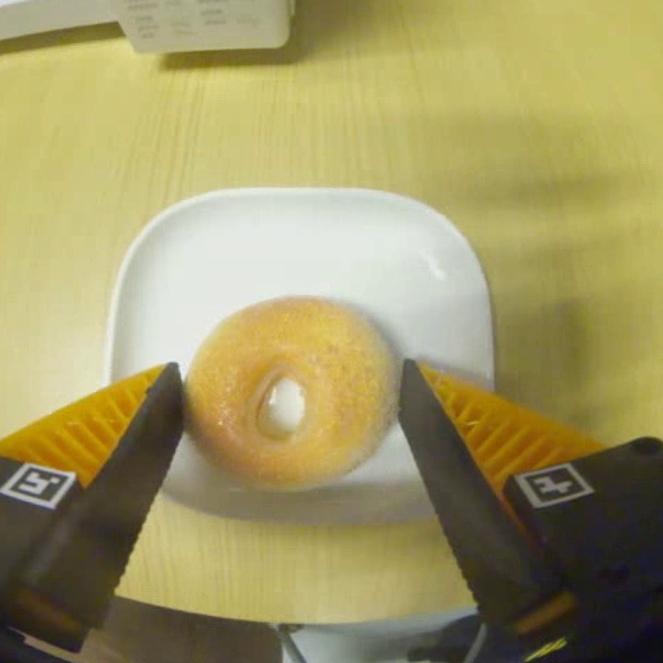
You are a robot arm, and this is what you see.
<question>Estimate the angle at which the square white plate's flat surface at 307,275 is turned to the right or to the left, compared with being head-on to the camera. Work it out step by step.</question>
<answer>Normal (right, down, forward): x=0.00, y=-0.02, z=-1.00
Result: 3° left.</answer>
